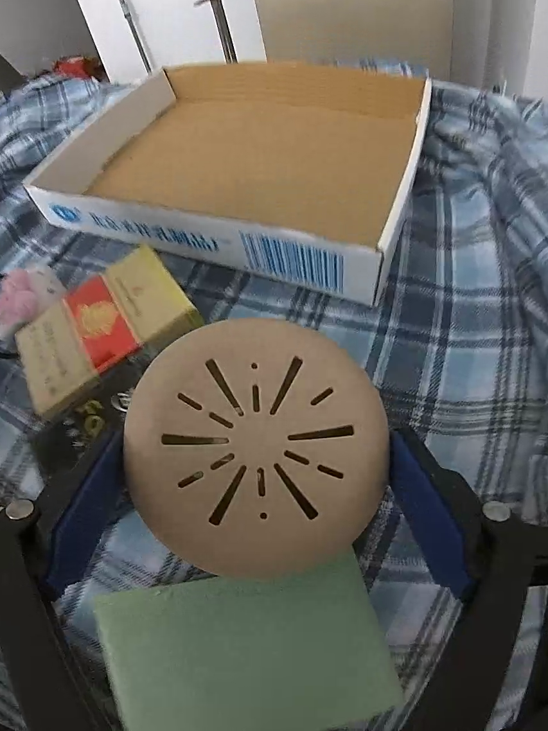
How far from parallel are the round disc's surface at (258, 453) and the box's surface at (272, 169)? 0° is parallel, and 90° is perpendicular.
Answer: 10°
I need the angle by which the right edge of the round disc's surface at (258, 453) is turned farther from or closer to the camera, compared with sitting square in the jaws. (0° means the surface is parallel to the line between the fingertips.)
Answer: Closer by 1°
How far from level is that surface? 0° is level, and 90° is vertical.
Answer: 11°
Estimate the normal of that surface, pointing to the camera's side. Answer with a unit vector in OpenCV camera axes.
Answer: [0.03, -0.34, -0.94]
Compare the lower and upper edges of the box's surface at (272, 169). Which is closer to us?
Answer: Lower
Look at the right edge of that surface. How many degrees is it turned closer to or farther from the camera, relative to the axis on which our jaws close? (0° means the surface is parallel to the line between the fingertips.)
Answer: Closer by 10°
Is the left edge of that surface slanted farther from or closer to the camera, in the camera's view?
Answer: Farther
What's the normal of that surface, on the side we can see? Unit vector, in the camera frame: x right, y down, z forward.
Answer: [-0.13, -0.42, -0.90]
